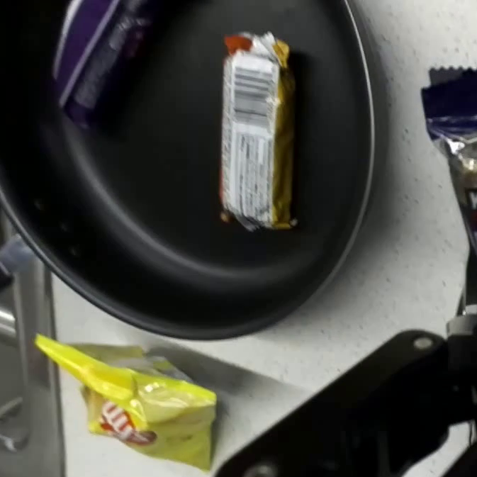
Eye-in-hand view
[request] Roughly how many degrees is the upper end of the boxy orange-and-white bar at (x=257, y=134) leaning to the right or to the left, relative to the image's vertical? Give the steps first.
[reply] Ends: upper (x=259, y=31); lower (x=255, y=230)
Result: To the right by 1 degree
